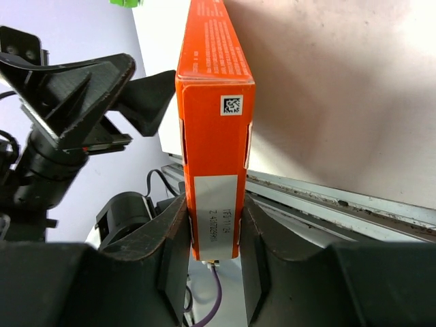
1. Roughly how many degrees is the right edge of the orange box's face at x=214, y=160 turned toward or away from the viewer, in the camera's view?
toward by 1 degree
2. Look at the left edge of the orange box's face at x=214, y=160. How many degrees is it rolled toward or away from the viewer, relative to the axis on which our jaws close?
0 degrees
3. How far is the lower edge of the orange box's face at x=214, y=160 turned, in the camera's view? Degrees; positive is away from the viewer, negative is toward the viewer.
36
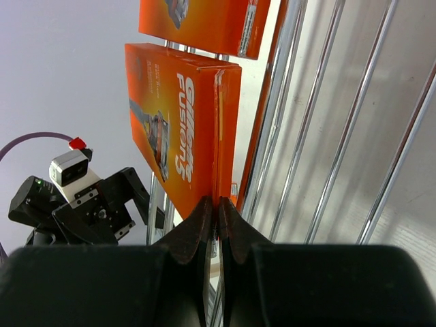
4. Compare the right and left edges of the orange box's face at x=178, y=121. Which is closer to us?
right
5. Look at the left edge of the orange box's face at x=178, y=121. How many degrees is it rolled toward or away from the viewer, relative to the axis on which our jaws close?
away by 63 degrees
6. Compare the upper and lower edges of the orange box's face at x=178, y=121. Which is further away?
lower
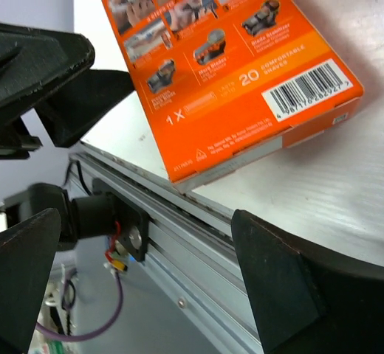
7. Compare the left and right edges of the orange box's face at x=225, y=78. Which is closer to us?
right
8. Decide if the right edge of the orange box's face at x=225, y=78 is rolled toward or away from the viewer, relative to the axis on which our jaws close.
toward
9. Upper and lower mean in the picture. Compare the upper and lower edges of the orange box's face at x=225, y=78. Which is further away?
upper
